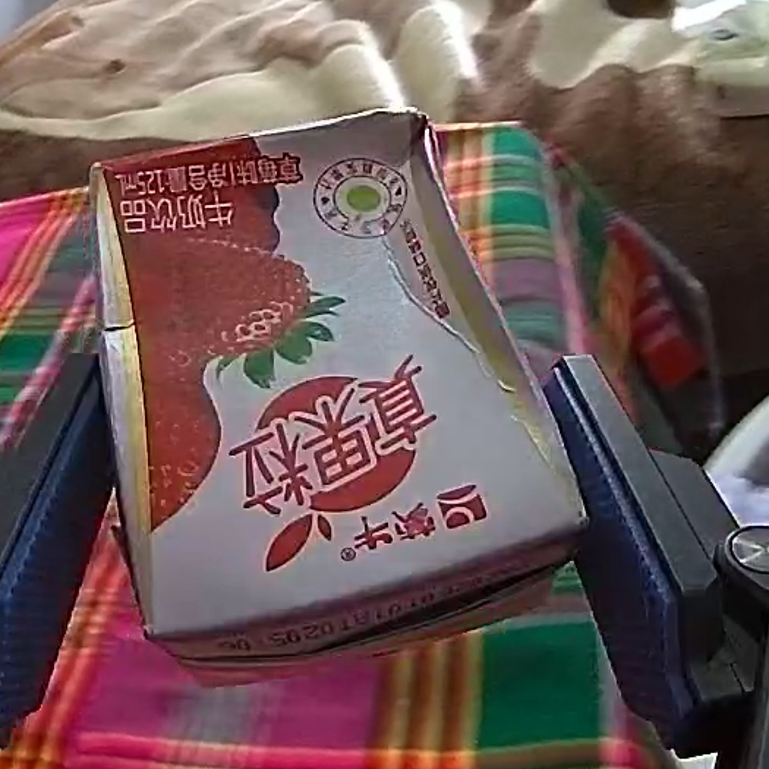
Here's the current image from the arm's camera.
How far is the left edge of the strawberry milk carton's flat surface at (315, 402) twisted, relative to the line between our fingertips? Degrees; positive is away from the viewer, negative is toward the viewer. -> 6
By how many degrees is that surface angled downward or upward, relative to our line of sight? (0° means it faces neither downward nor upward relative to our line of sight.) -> 27 degrees up
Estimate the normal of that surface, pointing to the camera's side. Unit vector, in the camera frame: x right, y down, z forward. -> [-0.04, -0.47, -0.88]
